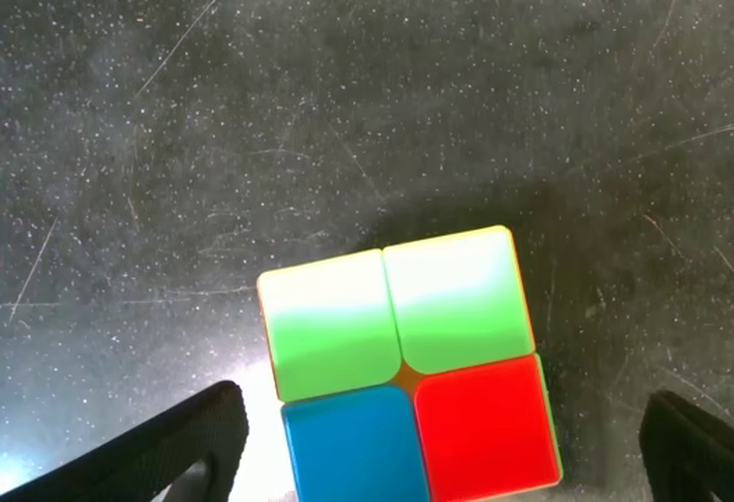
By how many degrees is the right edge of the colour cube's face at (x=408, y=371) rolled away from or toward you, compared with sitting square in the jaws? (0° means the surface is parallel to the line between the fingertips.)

0 degrees

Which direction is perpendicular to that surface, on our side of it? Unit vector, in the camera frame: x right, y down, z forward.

(-0.16, -0.08, -0.98)

